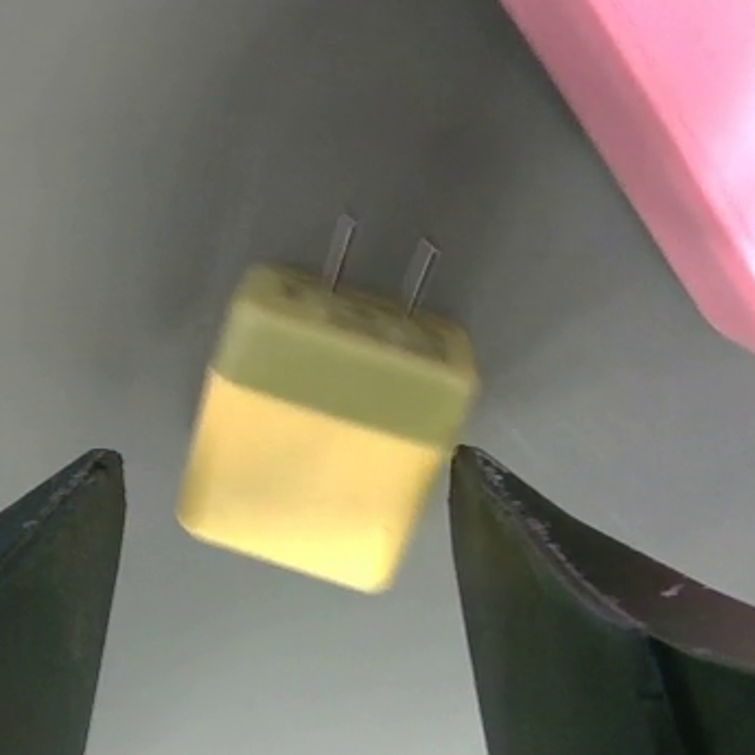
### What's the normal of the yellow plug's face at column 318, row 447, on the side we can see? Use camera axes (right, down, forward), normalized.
(0.01, 0.38, -0.92)

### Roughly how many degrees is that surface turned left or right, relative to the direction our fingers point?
5° left

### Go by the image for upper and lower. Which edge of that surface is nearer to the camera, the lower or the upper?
upper

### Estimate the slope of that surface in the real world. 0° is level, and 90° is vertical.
1°

